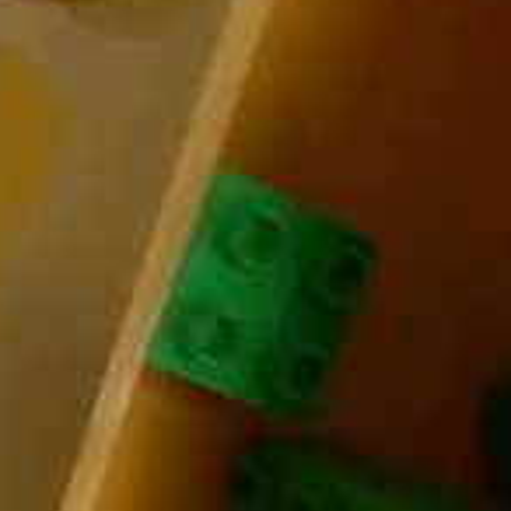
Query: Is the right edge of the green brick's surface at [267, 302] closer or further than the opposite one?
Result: further
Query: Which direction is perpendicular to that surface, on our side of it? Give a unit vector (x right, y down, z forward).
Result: x=0.57, y=0.15, z=-0.81
